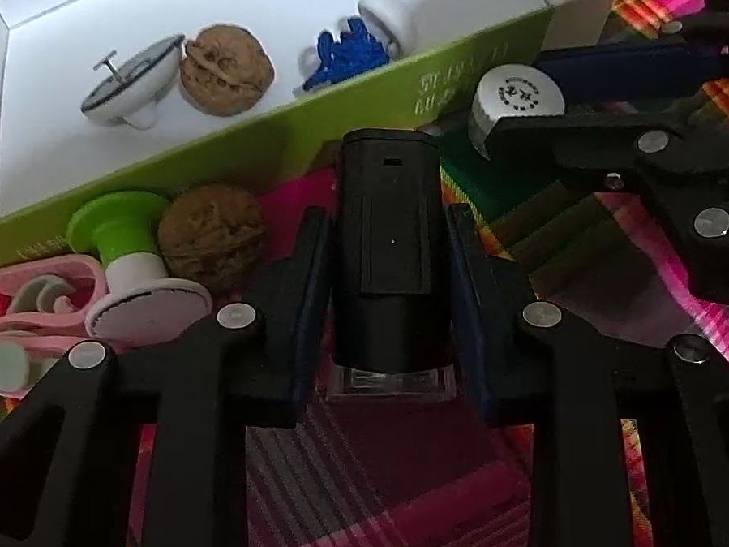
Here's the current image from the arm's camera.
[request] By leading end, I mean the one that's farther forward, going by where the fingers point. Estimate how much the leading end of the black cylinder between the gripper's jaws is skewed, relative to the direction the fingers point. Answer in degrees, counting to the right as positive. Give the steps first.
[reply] Ends: upper (394,128); lower (391,377)
Axis, lower to upper (right, down, forward): x=0.04, y=-0.95, z=0.31
Fingers: x=0.03, y=-0.59, z=0.81
Result: 1
